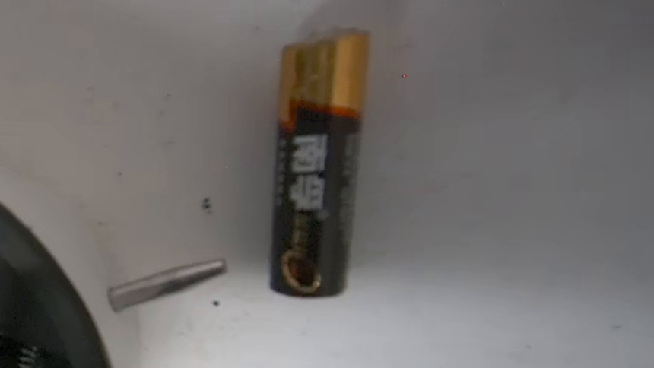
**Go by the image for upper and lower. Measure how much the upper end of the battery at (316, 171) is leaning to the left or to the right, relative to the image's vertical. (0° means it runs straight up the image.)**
6° right.

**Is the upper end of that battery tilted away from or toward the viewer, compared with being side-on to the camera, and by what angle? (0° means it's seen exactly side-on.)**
3° toward.

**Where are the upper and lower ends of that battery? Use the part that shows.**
(331, 33) and (302, 296)

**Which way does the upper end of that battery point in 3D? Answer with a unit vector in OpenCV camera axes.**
(0.04, -1.00, -0.08)

